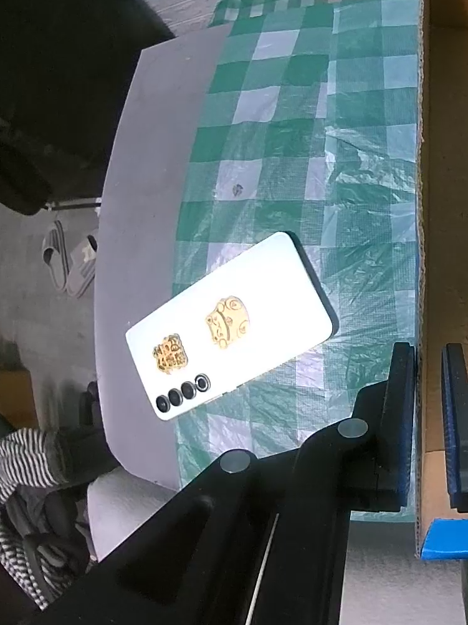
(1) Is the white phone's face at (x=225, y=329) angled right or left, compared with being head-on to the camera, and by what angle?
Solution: left by 29°
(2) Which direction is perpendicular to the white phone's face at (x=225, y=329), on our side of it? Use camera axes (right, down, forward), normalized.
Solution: [-0.47, 0.00, -0.88]
